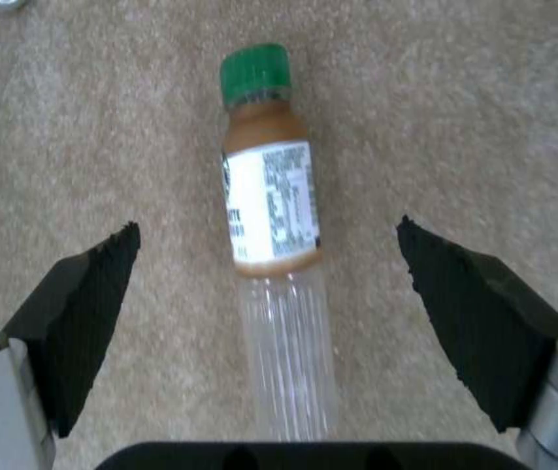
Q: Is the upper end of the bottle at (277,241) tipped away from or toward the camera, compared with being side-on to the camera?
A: Toward
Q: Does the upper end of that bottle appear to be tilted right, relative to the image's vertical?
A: No
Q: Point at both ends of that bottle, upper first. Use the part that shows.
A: (249,47) and (306,442)
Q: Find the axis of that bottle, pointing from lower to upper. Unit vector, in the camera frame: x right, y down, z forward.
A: [-0.18, -0.97, -0.14]
